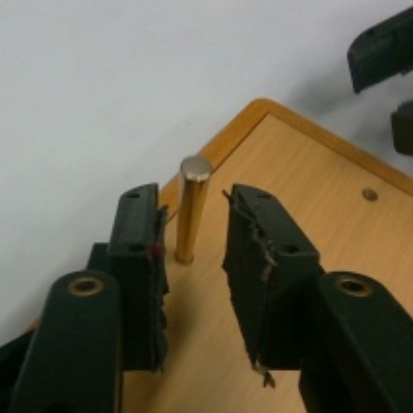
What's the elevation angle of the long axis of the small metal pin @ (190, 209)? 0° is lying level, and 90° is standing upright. 85 deg.
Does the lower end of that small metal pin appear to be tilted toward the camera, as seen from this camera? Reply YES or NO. NO
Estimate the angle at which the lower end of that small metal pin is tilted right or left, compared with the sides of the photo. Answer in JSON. {"direction": "left", "degrees": 8}
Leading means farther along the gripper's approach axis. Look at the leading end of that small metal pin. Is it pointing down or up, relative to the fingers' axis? Down.
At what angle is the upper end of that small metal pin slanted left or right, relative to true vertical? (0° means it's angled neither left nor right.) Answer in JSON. {"direction": "left", "degrees": 5}
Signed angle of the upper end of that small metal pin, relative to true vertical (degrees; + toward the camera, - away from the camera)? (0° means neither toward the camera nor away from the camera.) -2
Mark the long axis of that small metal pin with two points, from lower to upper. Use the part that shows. (182, 262) and (198, 156)
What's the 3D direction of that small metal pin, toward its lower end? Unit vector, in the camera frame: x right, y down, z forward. x=-0.12, y=0.61, z=0.78
